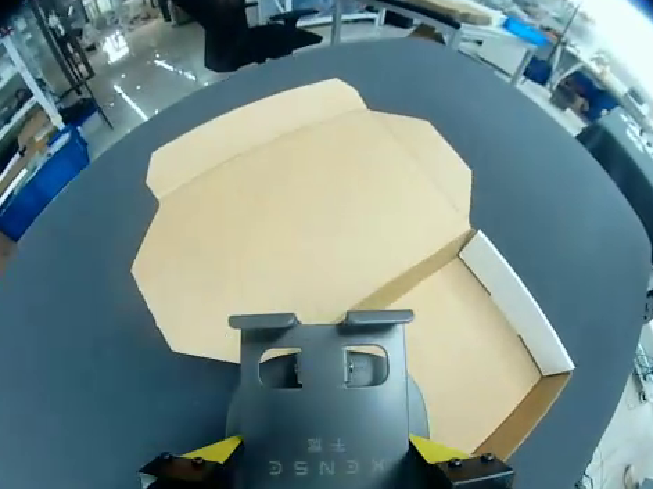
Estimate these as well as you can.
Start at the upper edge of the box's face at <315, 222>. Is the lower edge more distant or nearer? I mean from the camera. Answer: Nearer.
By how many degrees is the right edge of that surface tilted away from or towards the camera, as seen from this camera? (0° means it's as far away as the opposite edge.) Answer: Away from the camera by 7 degrees.
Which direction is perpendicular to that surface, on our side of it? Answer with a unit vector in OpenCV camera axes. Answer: (0.15, -0.36, -0.92)
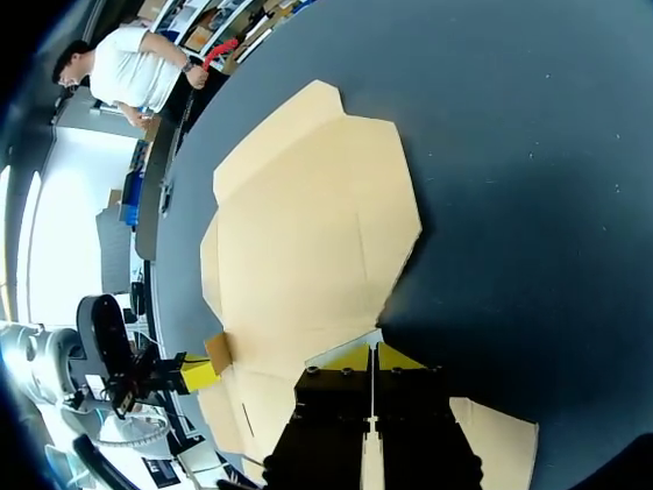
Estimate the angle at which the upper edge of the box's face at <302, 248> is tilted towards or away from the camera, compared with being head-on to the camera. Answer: Away from the camera by 7 degrees.
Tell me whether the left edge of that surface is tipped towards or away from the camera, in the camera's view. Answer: Away from the camera.
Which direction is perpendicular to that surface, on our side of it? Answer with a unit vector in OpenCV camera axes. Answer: (-0.66, -0.09, -0.74)
